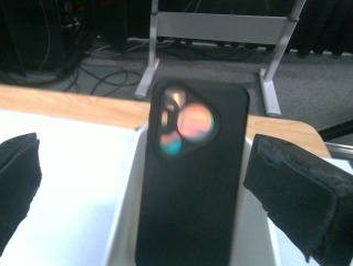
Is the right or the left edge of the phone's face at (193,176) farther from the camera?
the right edge
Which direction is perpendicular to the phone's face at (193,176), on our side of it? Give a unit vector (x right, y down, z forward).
x=0.13, y=-0.01, z=-0.99
